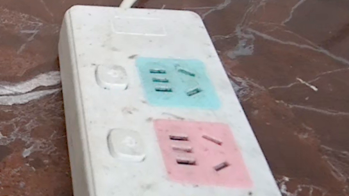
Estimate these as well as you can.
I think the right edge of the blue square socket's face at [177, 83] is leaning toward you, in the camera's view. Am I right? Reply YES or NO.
NO
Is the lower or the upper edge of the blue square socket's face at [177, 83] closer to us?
the lower edge
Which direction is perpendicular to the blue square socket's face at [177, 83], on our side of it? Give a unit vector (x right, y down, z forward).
x=0.34, y=-0.70, z=-0.62
